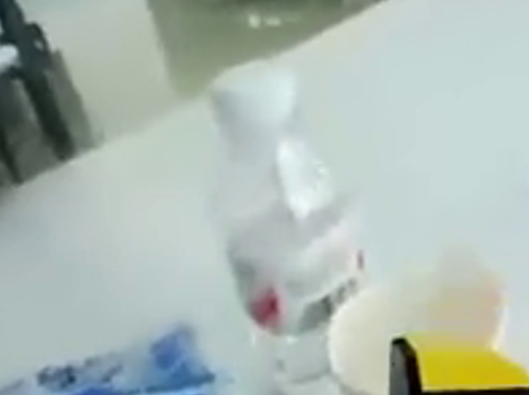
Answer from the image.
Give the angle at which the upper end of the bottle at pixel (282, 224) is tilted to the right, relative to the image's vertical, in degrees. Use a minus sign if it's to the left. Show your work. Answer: Ends: upper (247, 65); lower (312, 383)
Result: -11
